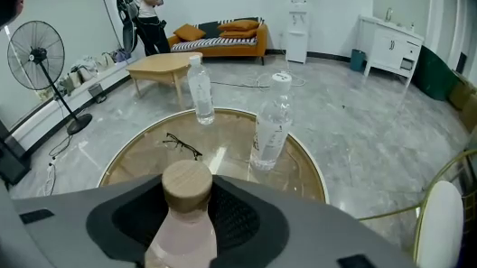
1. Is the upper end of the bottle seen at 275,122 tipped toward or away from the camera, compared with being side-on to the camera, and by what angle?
43 degrees toward.
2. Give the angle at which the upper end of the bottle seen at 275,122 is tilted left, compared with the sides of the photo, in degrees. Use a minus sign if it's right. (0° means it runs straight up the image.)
-9
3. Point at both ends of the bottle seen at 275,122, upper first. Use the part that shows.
280,73 and 265,170
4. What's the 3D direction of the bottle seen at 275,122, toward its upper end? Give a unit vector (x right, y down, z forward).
x=-0.01, y=-0.73, z=-0.68
